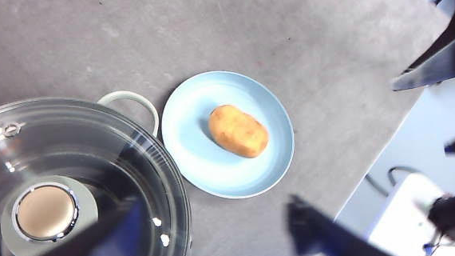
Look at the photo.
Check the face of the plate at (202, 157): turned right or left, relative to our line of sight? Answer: right
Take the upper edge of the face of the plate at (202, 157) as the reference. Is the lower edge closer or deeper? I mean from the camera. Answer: closer
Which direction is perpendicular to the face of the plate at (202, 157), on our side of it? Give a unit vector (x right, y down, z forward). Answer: [0.27, -0.40, -0.87]
